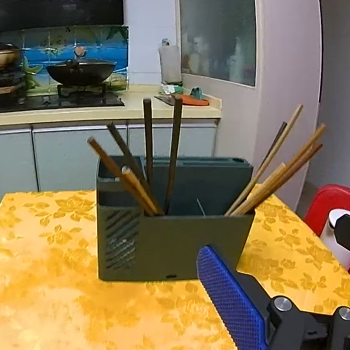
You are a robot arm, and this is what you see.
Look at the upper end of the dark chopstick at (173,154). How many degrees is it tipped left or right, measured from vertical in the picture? 6 degrees right
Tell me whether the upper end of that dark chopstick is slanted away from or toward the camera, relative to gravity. toward
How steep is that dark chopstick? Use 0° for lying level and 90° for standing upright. 76 degrees
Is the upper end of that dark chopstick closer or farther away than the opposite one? closer
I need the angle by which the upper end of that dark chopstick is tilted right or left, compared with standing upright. 1 degree right
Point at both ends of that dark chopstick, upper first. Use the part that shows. (179,94) and (165,215)
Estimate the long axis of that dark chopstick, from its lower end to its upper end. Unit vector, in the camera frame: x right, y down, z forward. (0.11, -0.79, -0.61)
